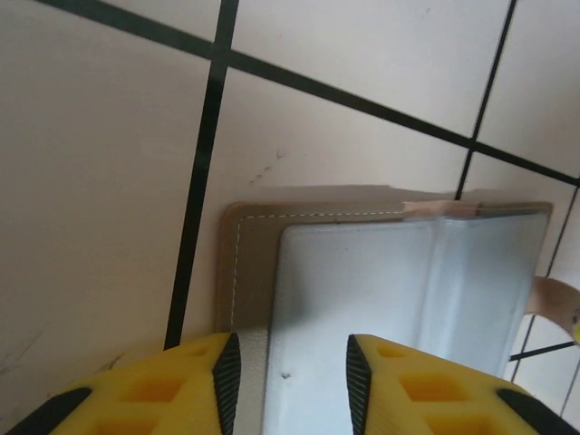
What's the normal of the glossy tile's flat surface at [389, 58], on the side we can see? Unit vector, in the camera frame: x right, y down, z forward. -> (0.51, 0.24, -0.83)
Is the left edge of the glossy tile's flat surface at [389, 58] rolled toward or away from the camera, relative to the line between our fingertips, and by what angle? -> Toward the camera by 31 degrees
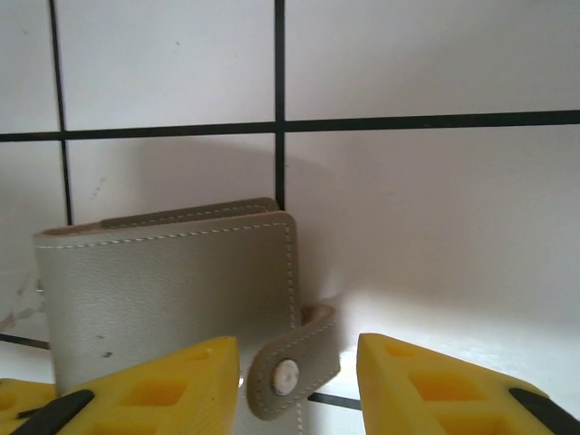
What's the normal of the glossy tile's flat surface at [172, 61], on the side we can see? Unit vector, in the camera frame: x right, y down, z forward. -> (-0.29, 0.12, -0.95)
